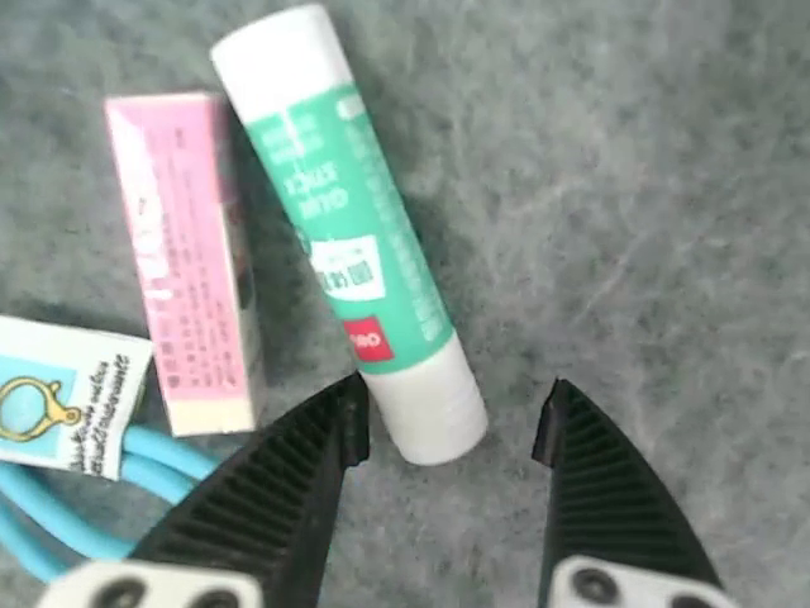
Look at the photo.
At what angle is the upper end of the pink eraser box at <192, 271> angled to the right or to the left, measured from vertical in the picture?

Left by 11°

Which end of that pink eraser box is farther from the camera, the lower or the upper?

Lower

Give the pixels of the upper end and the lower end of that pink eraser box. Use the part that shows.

<156, 95> and <225, 436>

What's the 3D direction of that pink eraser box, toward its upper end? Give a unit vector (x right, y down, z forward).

x=-0.08, y=-0.95, z=-0.31

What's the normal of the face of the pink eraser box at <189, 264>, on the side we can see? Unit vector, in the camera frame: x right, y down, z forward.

x=0.07, y=0.31, z=-0.95

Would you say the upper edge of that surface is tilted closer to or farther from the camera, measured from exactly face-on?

Closer

